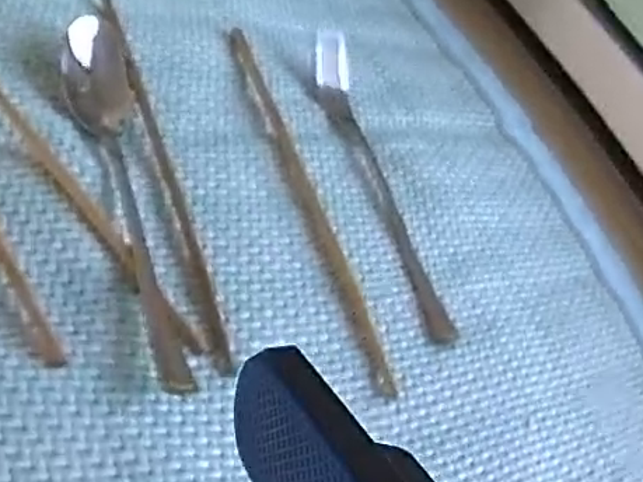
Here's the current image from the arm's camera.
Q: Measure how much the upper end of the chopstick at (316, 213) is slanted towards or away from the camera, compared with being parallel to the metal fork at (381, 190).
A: 3° towards the camera
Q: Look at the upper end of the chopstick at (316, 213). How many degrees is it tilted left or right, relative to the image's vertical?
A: 24° left
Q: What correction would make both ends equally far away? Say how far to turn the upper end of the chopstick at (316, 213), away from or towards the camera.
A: turn it 36° towards the camera
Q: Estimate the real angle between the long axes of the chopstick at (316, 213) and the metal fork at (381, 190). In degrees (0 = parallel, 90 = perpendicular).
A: 4°
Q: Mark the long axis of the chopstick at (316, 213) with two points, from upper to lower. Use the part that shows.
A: (227, 32) and (391, 399)
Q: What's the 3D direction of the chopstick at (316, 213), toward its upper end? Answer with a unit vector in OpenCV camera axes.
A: [-0.36, -0.77, 0.53]
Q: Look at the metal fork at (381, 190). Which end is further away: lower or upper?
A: the upper end
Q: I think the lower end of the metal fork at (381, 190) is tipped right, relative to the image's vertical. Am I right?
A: yes
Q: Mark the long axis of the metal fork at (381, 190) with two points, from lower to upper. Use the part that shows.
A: (445, 345) and (306, 39)
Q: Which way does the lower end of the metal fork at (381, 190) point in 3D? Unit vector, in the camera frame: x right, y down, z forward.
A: [0.31, 0.76, -0.57]
